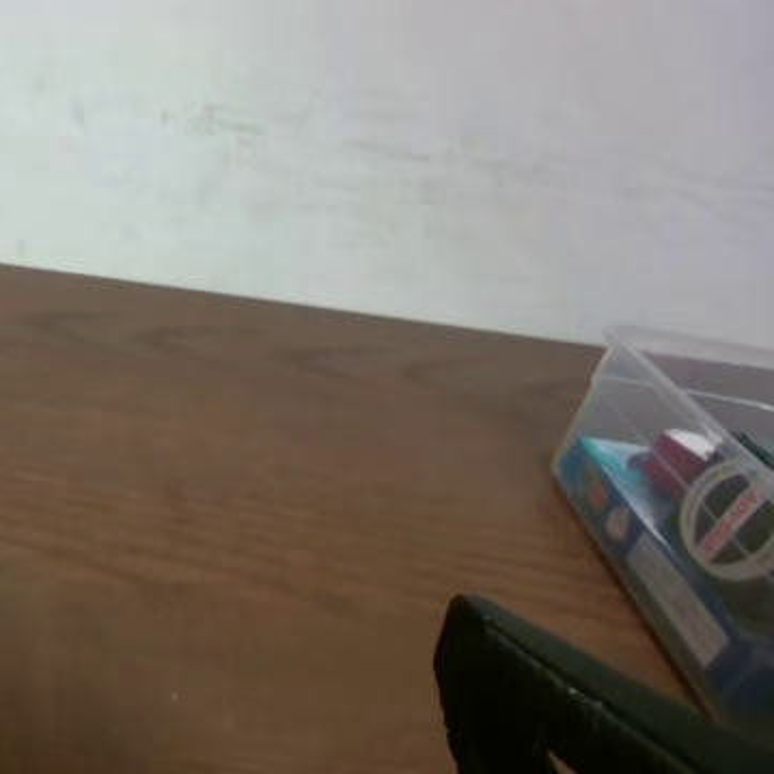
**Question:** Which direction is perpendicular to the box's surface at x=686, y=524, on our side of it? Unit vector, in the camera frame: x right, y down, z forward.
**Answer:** [-0.92, -0.20, -0.35]

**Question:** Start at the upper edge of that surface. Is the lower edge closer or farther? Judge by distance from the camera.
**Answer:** closer

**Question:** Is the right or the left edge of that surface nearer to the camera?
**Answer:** right

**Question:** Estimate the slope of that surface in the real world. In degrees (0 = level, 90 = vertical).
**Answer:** 89°

